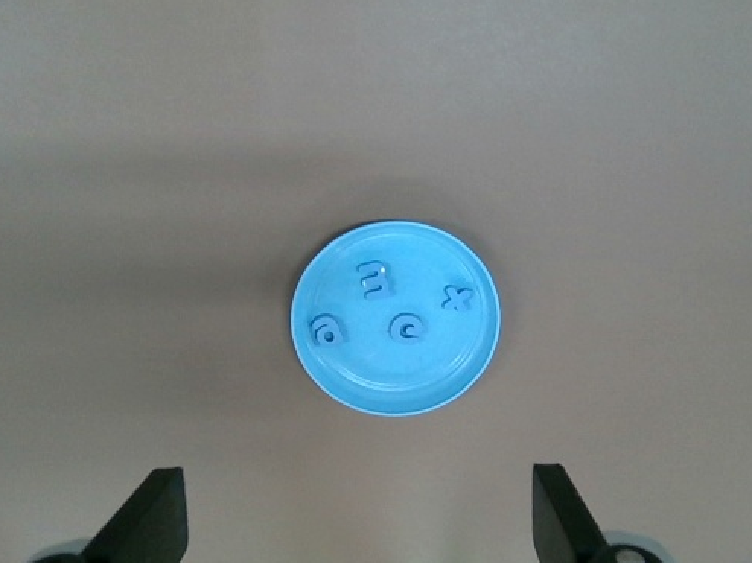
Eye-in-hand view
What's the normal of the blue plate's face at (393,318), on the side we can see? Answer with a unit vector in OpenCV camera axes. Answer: [0.00, 0.31, -0.95]
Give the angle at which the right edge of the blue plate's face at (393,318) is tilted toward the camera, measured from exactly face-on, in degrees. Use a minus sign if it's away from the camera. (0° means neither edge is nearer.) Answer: -2
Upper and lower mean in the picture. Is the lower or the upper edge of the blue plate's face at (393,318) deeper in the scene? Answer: The lower edge.
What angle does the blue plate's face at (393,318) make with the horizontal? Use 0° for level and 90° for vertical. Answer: 0°.
